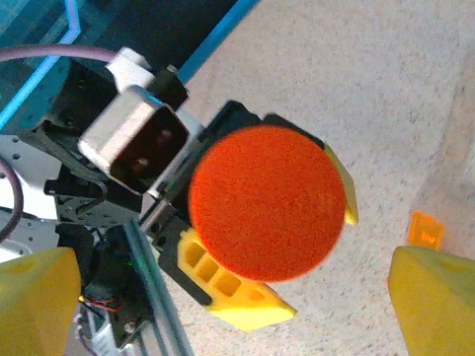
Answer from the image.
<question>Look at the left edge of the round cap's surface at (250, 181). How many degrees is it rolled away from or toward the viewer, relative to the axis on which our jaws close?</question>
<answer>6° away from the viewer</answer>
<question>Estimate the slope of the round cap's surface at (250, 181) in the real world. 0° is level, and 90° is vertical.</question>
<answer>34°</answer>
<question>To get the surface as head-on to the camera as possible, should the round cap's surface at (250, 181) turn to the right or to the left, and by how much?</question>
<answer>turn it 4° to the right</answer>
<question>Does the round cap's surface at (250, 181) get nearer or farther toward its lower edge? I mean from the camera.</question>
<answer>nearer</answer>
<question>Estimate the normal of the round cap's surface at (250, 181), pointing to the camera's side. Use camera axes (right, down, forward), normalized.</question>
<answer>[-0.09, -0.21, -0.97]</answer>
